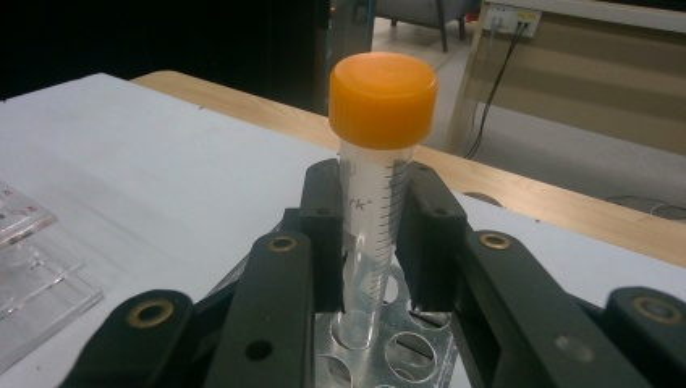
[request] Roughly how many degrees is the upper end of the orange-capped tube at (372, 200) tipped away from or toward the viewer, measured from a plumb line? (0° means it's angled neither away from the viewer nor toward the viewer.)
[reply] 7 deg toward the viewer.
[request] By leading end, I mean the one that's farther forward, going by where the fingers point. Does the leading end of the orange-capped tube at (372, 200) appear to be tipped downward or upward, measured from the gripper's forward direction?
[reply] Downward.
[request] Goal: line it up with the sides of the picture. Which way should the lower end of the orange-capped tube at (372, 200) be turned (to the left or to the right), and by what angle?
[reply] Turn it 4 deg to the right.
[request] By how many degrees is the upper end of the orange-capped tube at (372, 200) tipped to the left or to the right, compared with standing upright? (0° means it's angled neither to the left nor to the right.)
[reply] 3 deg to the left.
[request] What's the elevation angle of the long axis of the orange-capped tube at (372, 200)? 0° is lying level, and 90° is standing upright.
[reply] 82 deg.
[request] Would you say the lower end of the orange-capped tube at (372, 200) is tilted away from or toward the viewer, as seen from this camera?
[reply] Away from the viewer.
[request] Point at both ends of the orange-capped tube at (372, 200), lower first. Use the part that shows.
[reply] (361, 349) and (382, 53)
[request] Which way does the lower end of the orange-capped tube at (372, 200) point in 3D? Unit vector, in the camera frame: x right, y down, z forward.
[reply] [0.01, 0.71, 0.70]
